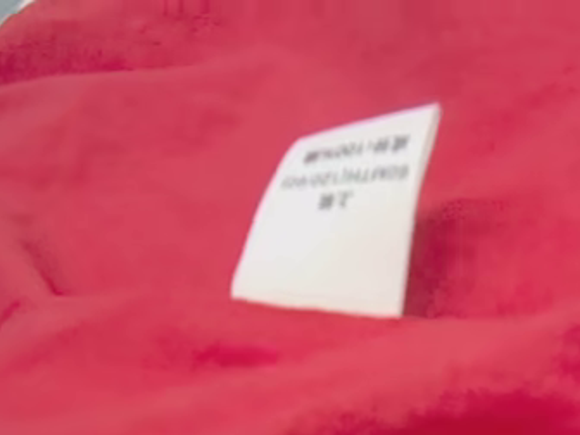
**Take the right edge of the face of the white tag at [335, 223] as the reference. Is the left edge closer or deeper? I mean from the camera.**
deeper

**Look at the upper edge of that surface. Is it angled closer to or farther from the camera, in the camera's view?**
farther

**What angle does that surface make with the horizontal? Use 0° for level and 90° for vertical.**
22 degrees

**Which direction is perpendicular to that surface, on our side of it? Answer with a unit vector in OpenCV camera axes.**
[-0.55, -0.50, -0.67]

